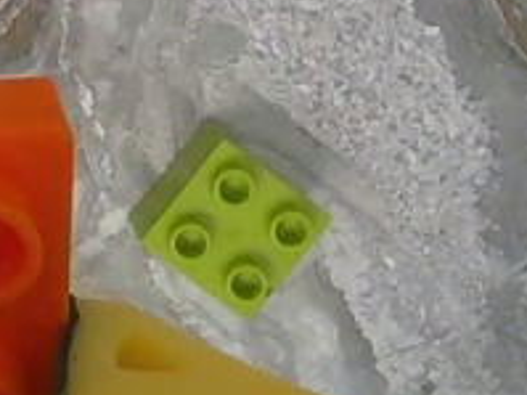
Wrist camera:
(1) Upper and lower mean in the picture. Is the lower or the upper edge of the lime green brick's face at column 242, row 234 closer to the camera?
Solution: Upper.
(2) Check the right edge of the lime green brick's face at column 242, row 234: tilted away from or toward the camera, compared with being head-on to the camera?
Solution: Away.
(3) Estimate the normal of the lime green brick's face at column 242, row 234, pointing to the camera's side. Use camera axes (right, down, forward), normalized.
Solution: (0.24, 0.27, -0.93)
